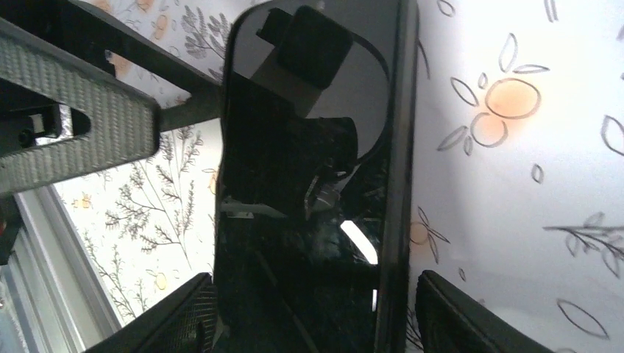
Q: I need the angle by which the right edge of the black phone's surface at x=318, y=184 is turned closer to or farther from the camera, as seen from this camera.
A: closer to the camera by 19°
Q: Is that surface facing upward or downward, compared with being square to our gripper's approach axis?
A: upward
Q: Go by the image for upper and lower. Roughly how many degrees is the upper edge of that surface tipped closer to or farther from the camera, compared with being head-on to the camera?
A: farther from the camera by 1°
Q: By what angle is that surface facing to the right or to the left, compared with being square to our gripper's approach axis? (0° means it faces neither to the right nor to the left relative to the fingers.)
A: to the left by 20°
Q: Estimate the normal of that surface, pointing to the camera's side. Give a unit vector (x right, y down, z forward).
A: (-0.34, -0.04, -0.94)
